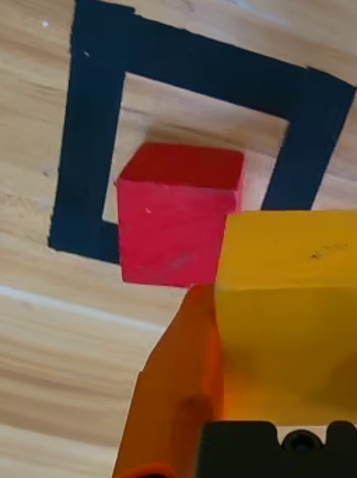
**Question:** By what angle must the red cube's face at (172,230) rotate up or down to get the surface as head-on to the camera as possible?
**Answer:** turn it up by 27 deg

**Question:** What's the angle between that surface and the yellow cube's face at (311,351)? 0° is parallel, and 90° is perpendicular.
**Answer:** 0 deg

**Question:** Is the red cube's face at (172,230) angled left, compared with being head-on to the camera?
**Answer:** yes

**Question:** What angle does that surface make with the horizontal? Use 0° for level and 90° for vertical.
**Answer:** 1 deg

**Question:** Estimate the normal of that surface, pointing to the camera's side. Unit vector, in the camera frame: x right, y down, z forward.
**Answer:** [-0.15, 0.46, -0.88]

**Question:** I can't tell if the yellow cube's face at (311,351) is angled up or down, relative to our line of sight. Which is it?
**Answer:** down

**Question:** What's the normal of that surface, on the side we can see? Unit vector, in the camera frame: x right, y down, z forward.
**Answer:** [-0.15, 0.46, -0.88]

